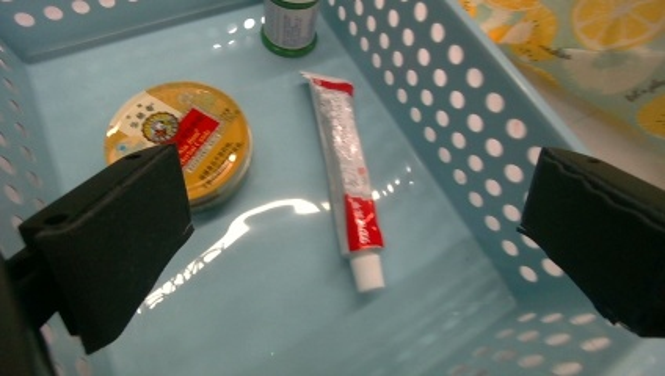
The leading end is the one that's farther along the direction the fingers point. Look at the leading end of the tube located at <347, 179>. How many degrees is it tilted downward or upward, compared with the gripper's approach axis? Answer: 48 degrees upward
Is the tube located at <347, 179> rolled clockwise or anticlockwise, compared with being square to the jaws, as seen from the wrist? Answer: Anticlockwise
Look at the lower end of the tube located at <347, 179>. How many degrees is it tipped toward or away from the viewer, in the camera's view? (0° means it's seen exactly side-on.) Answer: 28 degrees toward the viewer
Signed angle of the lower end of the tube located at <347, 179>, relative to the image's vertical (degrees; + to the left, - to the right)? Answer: -12
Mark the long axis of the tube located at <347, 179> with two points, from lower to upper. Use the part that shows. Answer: <370, 291> and <324, 66>
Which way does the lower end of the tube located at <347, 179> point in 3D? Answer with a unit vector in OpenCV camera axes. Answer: x=0.17, y=0.90, z=-0.40
